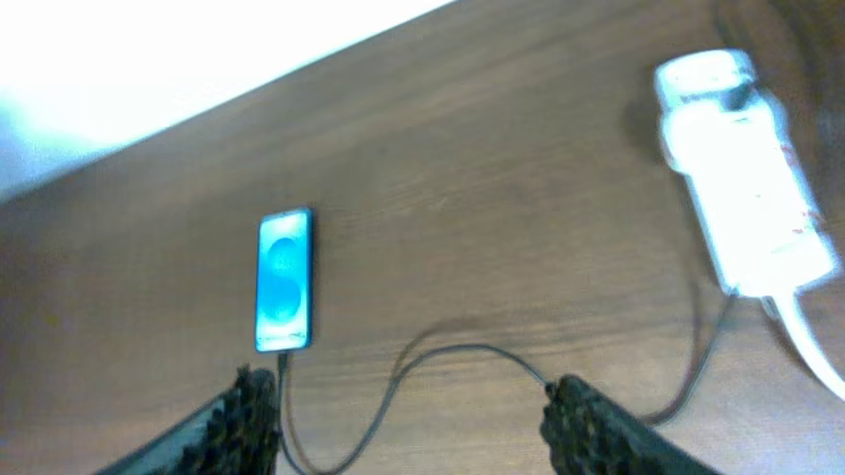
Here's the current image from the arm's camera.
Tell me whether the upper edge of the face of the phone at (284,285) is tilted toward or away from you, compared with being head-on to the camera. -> Away.
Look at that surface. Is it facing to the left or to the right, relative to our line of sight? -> Left.
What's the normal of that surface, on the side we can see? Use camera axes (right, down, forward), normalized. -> (-0.38, -0.25, -0.89)
